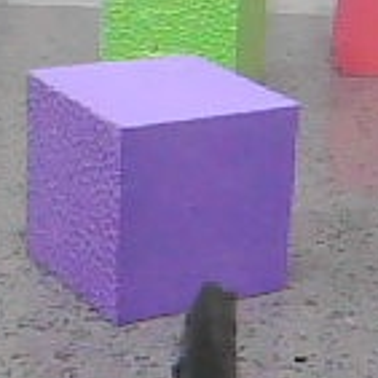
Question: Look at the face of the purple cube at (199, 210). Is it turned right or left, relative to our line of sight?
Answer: right

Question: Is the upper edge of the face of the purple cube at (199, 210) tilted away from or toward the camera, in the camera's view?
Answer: toward the camera

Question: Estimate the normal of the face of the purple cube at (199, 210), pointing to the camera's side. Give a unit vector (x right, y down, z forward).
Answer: [0.52, 0.33, -0.79]

